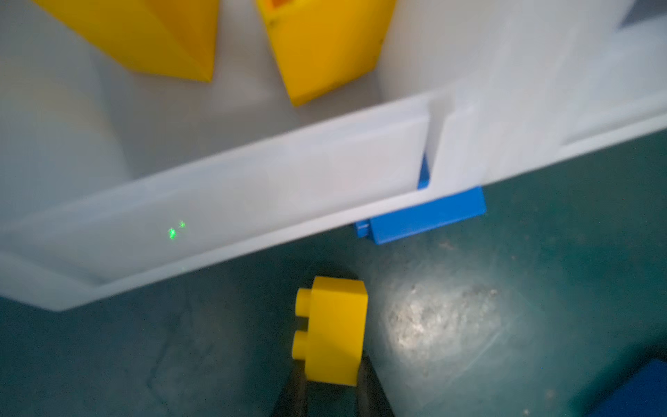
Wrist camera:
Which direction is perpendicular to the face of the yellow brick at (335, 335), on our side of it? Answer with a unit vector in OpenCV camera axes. (0.00, -0.03, -1.00)
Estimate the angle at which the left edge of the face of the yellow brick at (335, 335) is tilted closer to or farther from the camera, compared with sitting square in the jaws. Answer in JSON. {"direction": "farther", "degrees": 1}
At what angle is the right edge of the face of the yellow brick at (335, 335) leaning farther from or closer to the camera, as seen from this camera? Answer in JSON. {"direction": "none", "degrees": 0}
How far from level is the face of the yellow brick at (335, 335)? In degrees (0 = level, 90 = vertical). 3°
